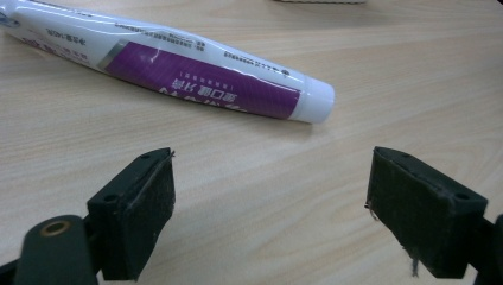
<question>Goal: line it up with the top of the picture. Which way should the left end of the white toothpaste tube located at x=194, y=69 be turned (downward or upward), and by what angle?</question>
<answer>Turn it 16 degrees down</answer>
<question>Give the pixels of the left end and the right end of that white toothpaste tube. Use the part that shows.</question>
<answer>x=0, y=14 and x=331, y=109</answer>
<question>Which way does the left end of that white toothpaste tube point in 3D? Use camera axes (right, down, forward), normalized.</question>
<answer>x=-0.95, y=-0.23, z=-0.20</answer>
